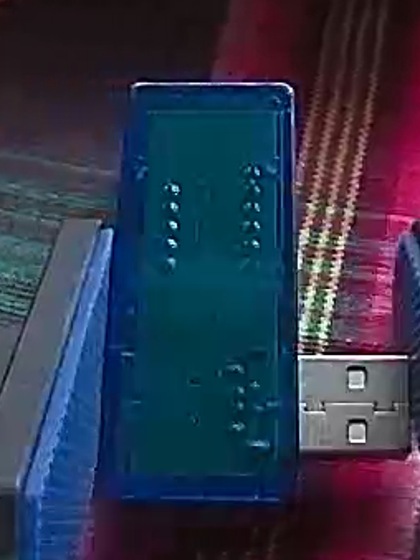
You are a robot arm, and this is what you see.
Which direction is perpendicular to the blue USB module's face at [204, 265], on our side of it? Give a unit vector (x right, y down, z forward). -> [-0.14, -0.34, -0.93]
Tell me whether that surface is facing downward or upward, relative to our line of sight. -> Up.
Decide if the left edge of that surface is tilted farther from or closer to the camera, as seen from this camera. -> Farther.
